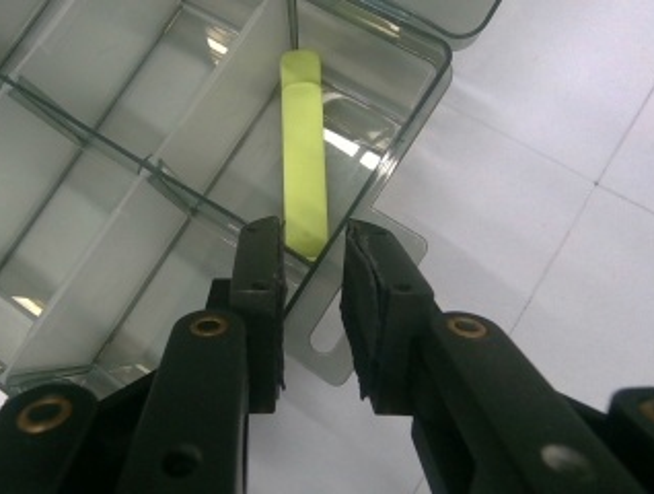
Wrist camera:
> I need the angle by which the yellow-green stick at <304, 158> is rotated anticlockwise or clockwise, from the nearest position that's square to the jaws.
anticlockwise by 2 degrees
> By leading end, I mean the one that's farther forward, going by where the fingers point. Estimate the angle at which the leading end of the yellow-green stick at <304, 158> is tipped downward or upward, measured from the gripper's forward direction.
up by 63 degrees
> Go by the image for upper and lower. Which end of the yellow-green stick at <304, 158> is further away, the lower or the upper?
upper
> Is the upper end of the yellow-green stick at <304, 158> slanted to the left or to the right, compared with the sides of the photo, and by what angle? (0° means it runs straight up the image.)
left by 2 degrees
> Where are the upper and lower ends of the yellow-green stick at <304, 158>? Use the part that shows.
<300, 50> and <308, 258>
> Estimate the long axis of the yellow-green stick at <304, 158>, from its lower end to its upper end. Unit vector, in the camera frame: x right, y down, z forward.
(-0.04, -0.99, 0.15)
